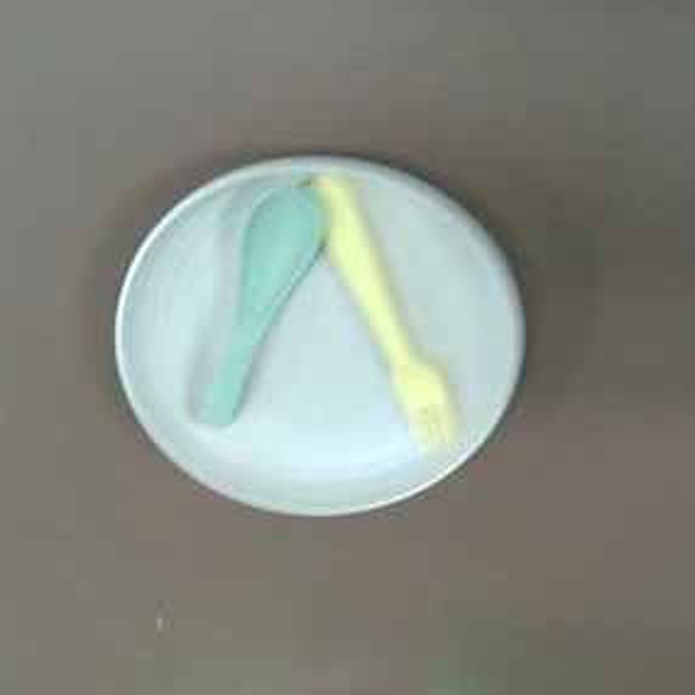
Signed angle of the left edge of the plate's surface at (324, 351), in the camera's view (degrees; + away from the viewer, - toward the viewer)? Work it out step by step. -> Normal (right, down, forward): [0.00, 0.48, -0.88]
Result: 1
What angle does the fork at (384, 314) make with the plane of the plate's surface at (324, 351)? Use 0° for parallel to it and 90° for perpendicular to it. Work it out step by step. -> Ends: upper (319, 175); lower (446, 447)
Axis, lower to upper (right, down, forward): [-0.40, -0.80, -0.44]
Other normal: [0.00, 0.48, -0.88]
Result: 0°
